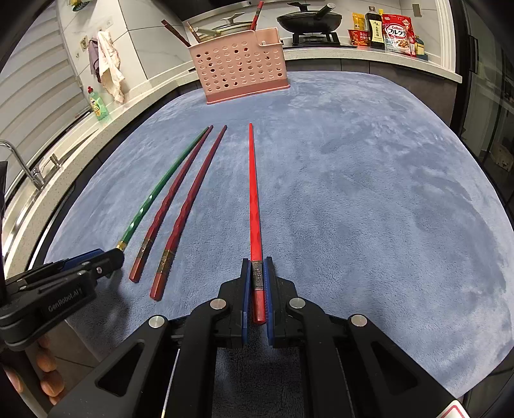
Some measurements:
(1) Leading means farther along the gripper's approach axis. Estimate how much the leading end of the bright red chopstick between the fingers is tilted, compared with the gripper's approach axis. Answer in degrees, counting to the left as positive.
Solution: 3
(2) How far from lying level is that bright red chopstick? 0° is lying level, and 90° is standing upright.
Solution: 2 degrees
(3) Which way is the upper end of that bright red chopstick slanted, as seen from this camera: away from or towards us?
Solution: away
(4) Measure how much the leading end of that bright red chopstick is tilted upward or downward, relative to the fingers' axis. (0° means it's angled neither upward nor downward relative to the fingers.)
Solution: 34 degrees up
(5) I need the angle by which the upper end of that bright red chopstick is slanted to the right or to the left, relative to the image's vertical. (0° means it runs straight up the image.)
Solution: 3 degrees left
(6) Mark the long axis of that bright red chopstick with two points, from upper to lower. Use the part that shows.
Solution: (250, 123) and (260, 324)
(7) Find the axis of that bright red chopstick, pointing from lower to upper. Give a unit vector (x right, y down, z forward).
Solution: (-0.04, -0.73, 0.69)
